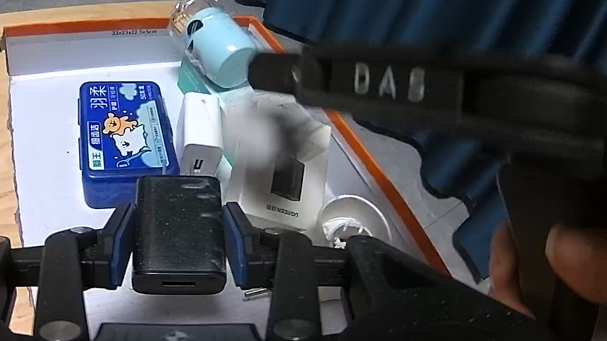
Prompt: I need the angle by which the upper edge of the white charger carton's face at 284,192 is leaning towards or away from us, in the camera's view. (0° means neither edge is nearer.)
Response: 10° away

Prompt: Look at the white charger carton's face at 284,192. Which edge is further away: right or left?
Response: right

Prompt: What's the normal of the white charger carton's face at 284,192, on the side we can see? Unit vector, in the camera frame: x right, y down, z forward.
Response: x=0.48, y=-0.21, z=-0.85

